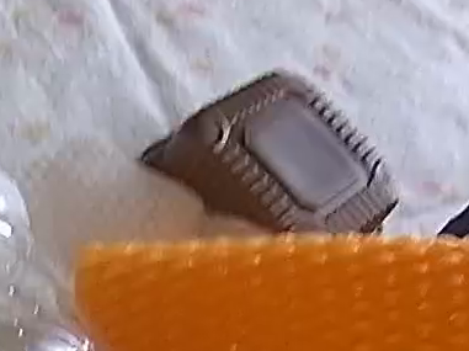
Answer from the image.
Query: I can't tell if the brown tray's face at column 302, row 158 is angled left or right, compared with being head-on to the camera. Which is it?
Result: right
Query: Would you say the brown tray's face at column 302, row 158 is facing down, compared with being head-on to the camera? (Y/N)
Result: N
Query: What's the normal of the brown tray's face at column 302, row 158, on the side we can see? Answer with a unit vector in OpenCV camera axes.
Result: x=0.41, y=-0.54, z=-0.74
